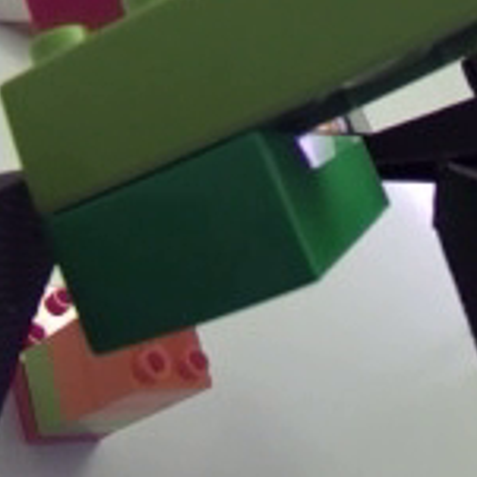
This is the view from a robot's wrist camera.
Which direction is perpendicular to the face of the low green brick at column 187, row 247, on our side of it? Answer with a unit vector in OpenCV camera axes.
[-0.24, 0.26, -0.94]
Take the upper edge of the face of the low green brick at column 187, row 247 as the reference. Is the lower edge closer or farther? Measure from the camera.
Farther.
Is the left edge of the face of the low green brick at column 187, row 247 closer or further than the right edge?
Further.
